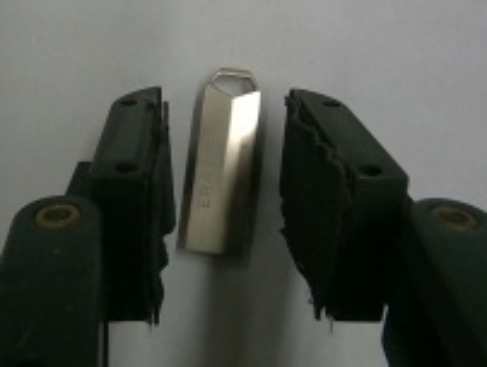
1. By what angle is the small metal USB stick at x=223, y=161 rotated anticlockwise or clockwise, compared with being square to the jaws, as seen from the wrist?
7 deg clockwise
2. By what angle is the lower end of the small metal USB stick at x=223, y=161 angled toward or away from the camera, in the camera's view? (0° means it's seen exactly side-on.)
6 deg toward the camera
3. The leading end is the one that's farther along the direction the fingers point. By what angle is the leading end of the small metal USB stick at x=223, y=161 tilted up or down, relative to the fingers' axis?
62 deg up
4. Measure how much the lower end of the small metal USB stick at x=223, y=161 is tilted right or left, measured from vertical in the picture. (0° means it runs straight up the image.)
6 deg left
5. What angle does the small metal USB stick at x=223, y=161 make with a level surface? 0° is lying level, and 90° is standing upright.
0 deg
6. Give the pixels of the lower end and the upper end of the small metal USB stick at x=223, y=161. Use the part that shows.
x=213, y=255 and x=232, y=69
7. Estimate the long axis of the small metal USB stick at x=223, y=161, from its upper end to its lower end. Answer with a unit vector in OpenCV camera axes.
(-0.10, 0.99, -0.07)
